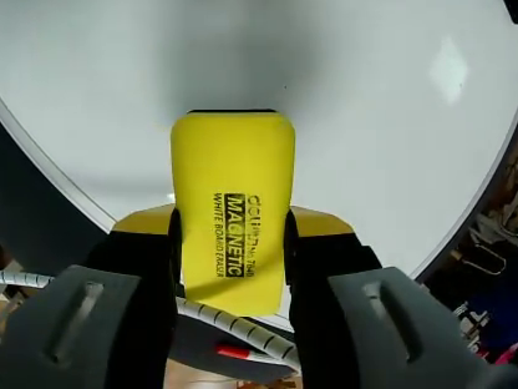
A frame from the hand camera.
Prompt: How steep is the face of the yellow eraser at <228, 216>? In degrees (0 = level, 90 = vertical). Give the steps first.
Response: Normal (right, down, forward): (0.09, 0.37, -0.92)
Up: (0.14, 0.45, -0.88)
Result: 6°

